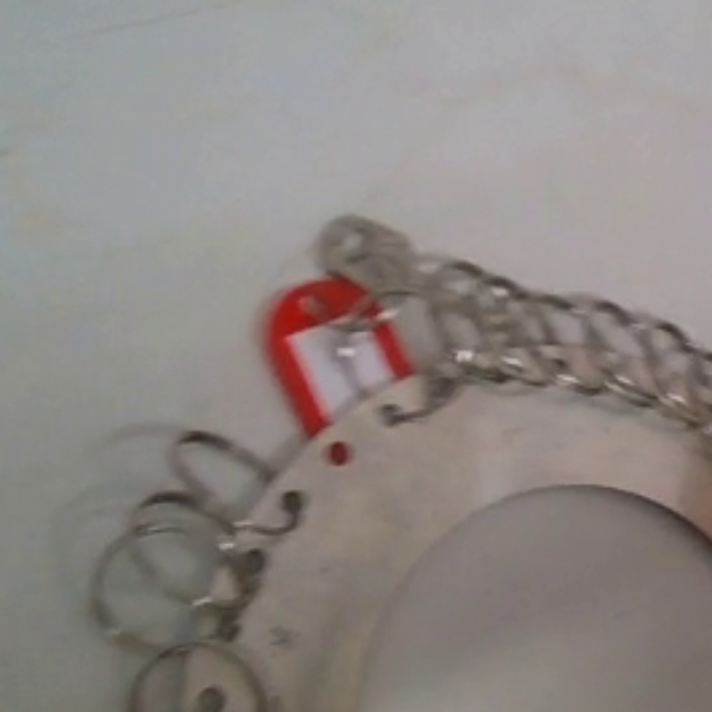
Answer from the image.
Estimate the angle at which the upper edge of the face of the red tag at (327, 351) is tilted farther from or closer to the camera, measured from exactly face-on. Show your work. Normal (right, down, forward): (0.23, -0.24, -0.94)
Result: 14° farther.
